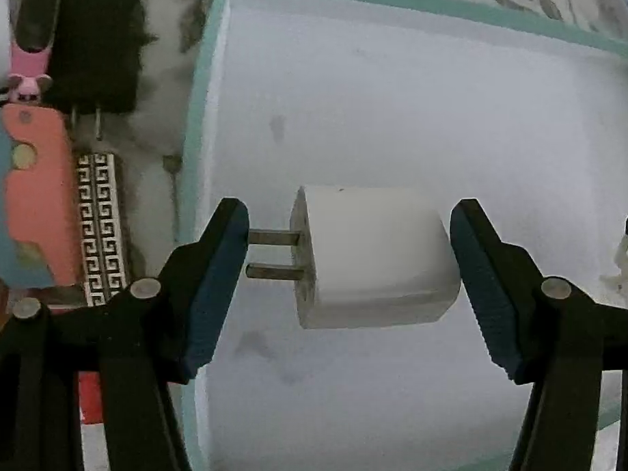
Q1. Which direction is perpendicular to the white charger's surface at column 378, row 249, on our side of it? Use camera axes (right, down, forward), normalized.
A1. [0.10, -0.38, -0.92]

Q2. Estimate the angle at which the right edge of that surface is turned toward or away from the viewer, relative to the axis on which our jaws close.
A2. away by 9 degrees

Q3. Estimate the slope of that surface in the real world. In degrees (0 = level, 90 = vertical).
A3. 21 degrees

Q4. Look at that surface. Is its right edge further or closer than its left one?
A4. further

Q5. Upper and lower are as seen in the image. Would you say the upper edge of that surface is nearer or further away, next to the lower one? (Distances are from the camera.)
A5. further away

